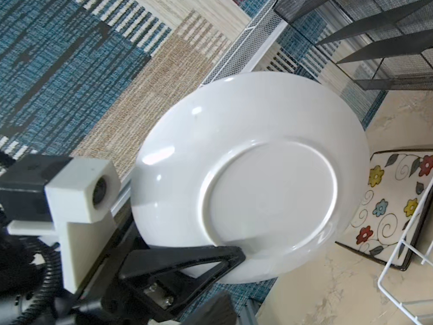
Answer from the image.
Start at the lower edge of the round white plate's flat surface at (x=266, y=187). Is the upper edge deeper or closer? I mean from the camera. closer
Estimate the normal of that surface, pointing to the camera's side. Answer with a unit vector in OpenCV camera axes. [-0.05, 0.38, -0.92]
